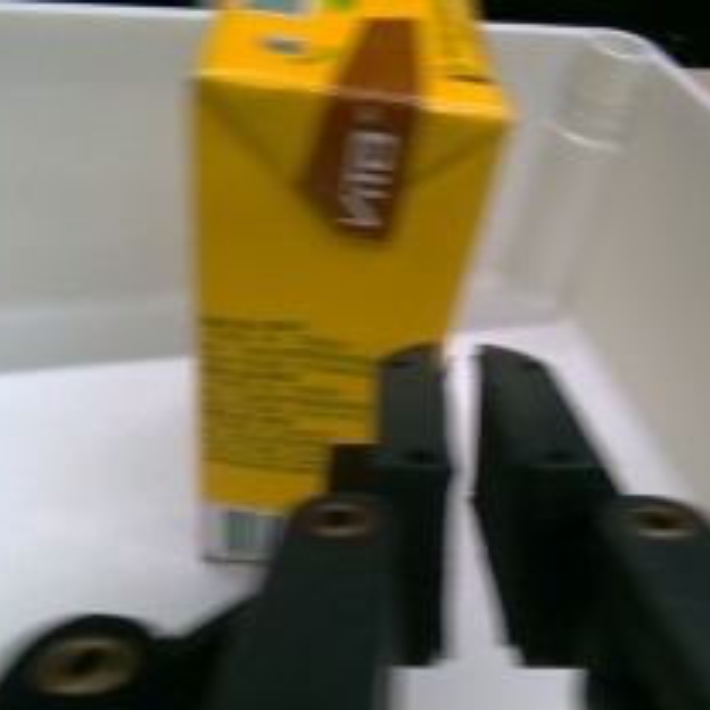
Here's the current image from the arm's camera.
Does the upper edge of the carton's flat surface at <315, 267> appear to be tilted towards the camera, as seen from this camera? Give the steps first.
Normal (right, down, forward): x=-0.07, y=0.59, z=-0.80
Result: Yep.
